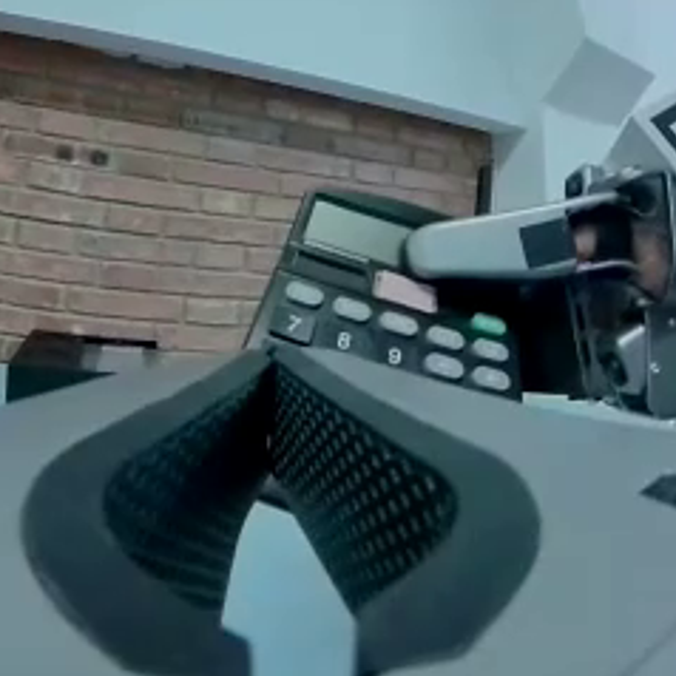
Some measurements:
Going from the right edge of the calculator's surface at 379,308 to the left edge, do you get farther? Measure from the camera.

no

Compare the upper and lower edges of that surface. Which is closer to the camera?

the lower edge

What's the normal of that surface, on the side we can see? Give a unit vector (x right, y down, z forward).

x=0.26, y=-0.36, z=-0.90

